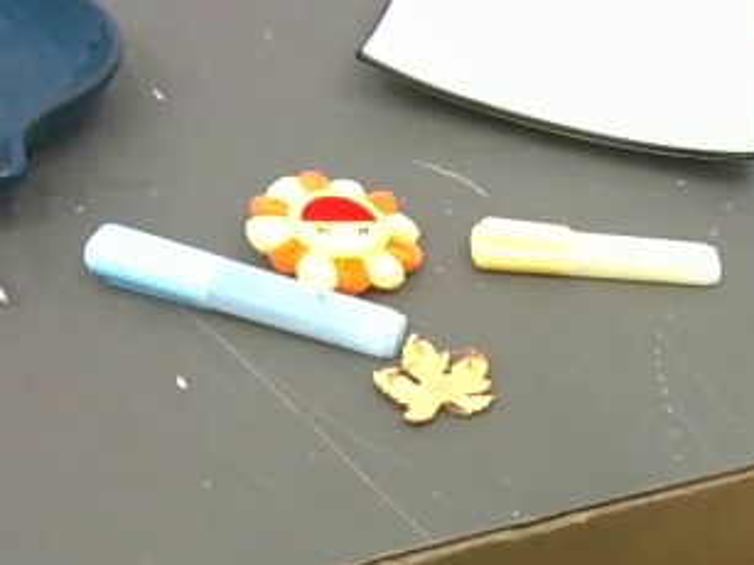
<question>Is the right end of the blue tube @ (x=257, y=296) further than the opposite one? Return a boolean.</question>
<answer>False</answer>
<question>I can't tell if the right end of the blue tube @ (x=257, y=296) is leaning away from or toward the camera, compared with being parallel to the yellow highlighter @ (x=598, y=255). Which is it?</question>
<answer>Toward.</answer>
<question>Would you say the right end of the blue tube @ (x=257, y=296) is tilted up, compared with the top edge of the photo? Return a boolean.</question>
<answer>False</answer>
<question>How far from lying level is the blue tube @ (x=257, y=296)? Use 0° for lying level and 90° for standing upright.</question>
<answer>3°.</answer>
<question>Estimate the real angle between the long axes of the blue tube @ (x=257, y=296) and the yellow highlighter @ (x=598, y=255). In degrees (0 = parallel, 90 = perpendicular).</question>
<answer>19°.</answer>
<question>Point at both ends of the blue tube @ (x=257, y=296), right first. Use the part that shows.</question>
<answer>(x=404, y=340) and (x=85, y=244)</answer>
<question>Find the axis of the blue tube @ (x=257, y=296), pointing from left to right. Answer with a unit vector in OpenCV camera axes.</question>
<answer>(0.94, 0.25, -0.25)</answer>
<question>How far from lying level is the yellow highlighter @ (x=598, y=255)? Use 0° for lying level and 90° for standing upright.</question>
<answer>2°.</answer>
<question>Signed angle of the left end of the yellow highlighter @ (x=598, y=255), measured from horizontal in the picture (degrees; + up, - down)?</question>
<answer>6</answer>
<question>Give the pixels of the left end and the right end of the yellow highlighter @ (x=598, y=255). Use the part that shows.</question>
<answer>(x=470, y=242) and (x=721, y=268)</answer>
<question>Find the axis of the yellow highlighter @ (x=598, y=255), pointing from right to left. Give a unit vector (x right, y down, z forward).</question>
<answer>(-1.00, -0.03, 0.01)</answer>
